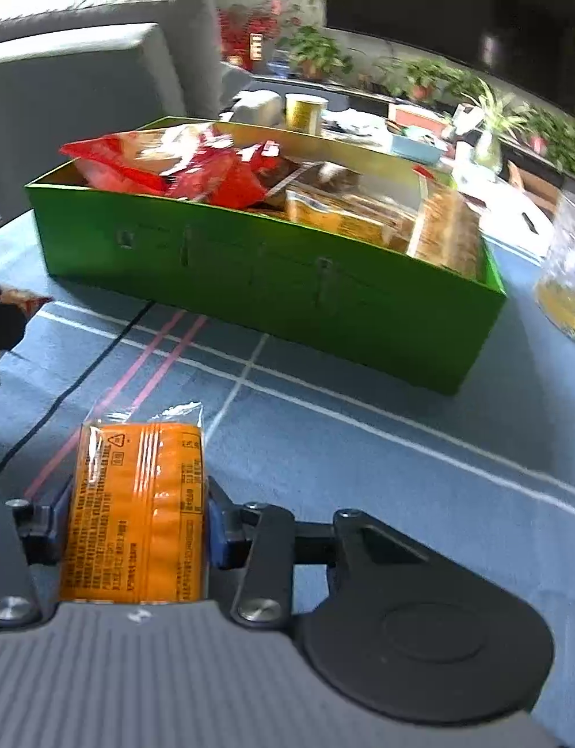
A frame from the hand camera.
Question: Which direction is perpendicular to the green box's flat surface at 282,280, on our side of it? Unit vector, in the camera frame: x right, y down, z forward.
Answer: (-0.25, 0.63, -0.73)

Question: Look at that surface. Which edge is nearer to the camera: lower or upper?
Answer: Upper

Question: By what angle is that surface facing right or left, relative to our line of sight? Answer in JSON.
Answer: {"direction": "left", "degrees": 16}

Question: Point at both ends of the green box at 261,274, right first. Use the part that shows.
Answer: 489,358 and 20,220

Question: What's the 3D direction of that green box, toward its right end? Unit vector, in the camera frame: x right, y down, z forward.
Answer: (0.94, 0.33, -0.04)

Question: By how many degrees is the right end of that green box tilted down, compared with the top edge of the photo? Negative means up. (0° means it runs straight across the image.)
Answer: 16

